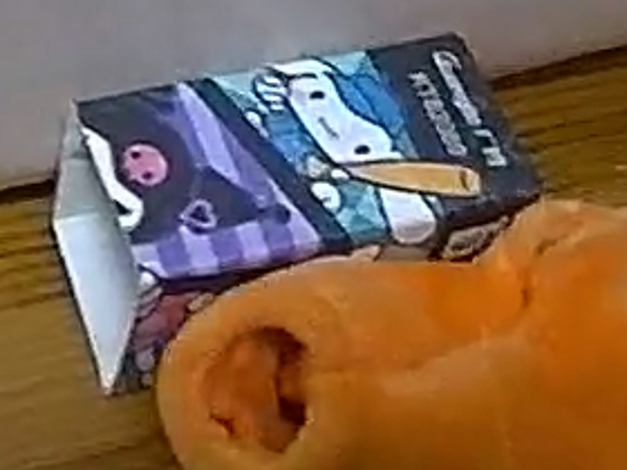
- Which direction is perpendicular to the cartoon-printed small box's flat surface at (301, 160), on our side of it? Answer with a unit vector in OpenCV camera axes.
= [0.19, -0.64, -0.75]
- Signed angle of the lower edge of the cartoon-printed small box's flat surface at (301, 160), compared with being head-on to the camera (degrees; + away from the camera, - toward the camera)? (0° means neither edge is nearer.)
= -43
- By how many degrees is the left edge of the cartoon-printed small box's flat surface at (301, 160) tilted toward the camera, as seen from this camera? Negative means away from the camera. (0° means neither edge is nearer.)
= 14
